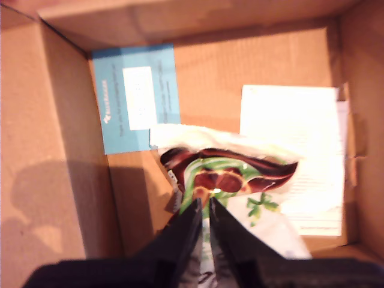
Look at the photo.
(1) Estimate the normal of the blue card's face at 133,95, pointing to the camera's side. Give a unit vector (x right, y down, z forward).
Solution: (0.03, 0.09, -1.00)
